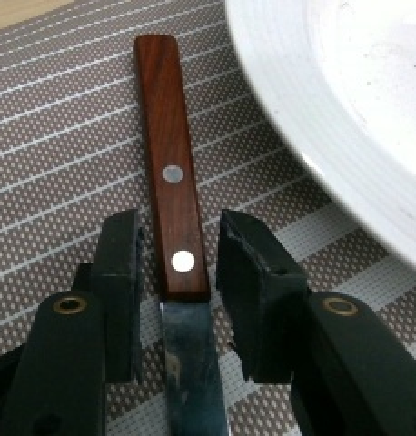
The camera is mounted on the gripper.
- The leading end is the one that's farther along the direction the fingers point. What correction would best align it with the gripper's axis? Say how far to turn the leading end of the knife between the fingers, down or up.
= turn it 50 degrees down
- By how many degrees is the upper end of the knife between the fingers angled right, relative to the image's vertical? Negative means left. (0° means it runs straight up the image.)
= -7
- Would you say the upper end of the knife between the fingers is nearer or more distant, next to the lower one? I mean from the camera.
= more distant
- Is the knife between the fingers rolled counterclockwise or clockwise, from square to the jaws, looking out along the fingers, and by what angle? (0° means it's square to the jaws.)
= 6 degrees counterclockwise
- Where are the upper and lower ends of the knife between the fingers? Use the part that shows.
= (x=154, y=33) and (x=201, y=435)
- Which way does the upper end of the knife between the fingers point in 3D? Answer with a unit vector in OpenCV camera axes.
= (-0.14, -0.93, 0.35)
